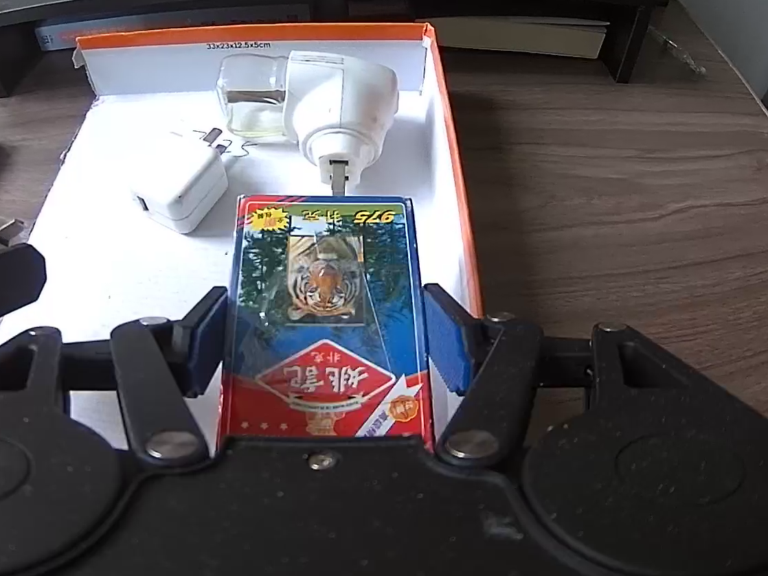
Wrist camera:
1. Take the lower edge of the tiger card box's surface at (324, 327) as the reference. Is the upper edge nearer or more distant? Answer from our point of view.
More distant.
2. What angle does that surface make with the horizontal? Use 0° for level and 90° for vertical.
4°.
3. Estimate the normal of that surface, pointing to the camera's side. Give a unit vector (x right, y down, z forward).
x=0.11, y=-0.44, z=-0.89
